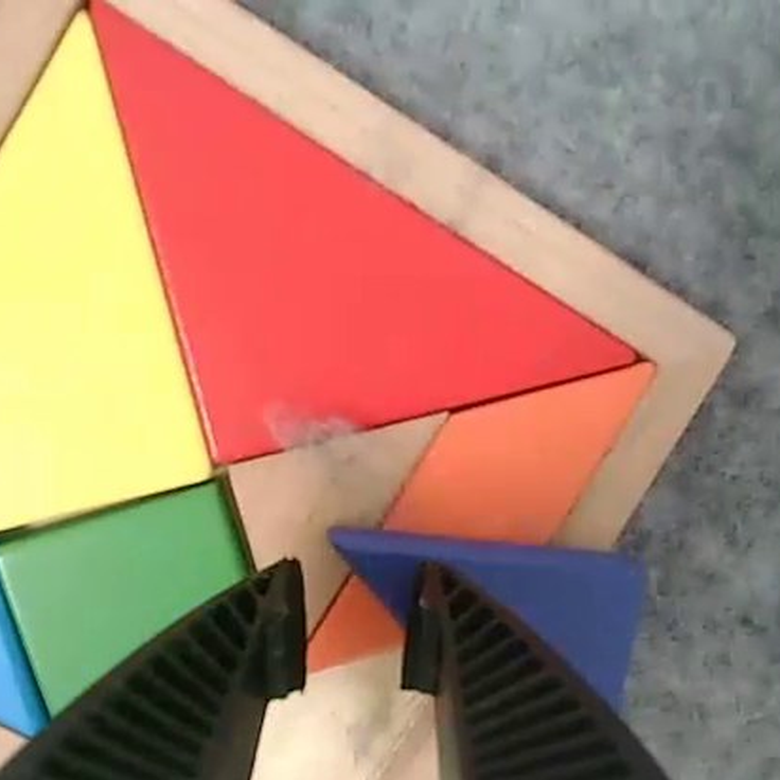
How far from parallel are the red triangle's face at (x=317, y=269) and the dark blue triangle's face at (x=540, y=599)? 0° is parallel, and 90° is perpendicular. 12°
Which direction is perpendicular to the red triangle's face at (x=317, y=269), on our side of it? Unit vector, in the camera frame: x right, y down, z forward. (0.13, 0.02, -0.99)
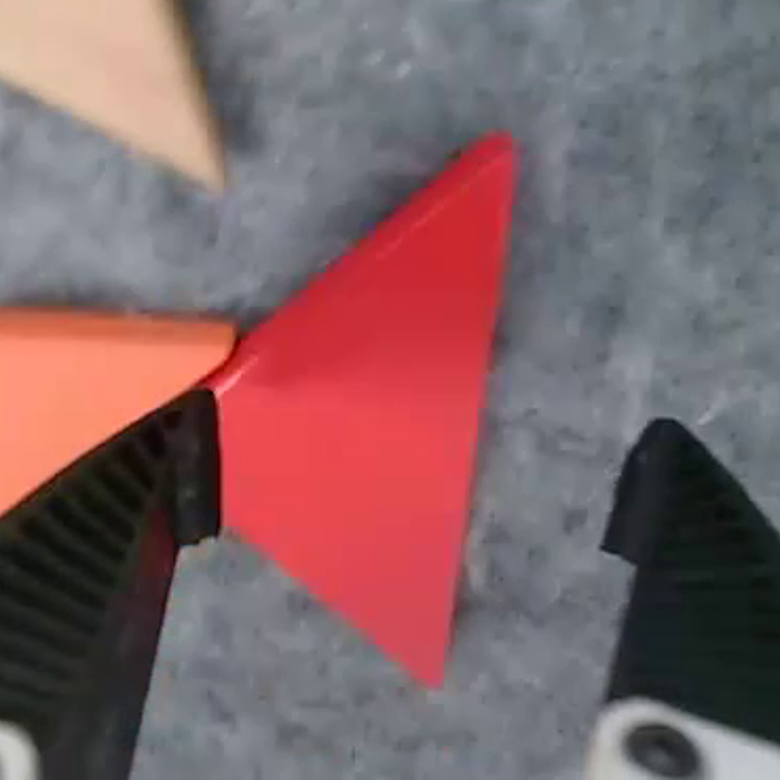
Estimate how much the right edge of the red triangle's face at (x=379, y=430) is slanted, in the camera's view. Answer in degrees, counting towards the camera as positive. -4
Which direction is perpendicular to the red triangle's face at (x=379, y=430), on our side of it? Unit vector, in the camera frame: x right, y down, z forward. (0.07, 0.58, -0.81)
